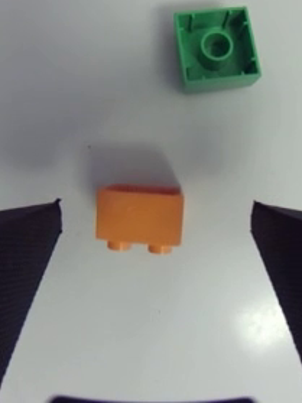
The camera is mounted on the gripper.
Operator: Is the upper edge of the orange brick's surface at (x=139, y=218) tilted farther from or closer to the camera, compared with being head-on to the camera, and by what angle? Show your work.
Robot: Normal (right, down, forward): (-0.06, 0.14, -0.99)
Result: 11° closer
